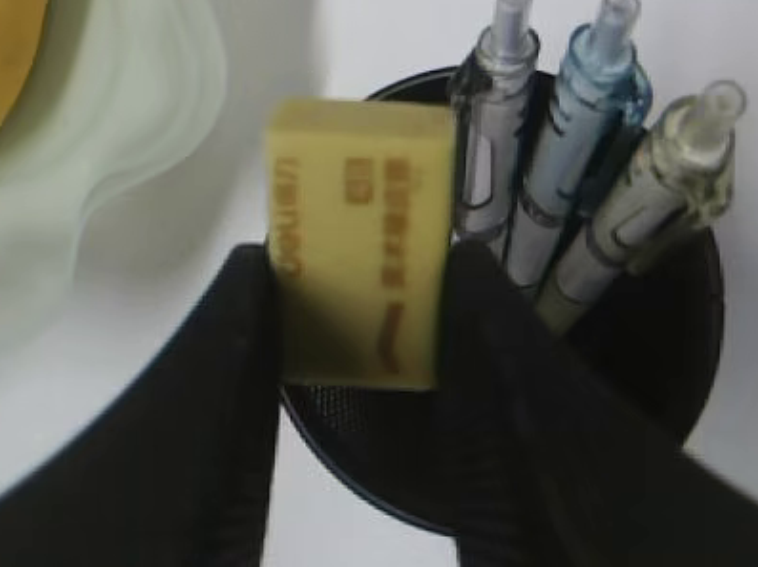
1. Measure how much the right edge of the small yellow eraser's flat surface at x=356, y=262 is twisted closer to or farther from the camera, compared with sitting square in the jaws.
3 degrees closer to the camera
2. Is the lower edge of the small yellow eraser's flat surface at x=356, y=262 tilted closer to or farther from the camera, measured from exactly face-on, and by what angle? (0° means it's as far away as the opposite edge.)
38 degrees farther from the camera
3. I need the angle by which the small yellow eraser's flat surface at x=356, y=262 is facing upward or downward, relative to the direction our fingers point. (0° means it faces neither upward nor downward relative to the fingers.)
5 degrees downward
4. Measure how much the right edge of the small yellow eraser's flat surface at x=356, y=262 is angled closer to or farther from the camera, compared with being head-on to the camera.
3 degrees closer to the camera
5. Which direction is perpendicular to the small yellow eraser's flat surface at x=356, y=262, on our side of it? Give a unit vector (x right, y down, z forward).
x=-0.02, y=0.63, z=-0.78
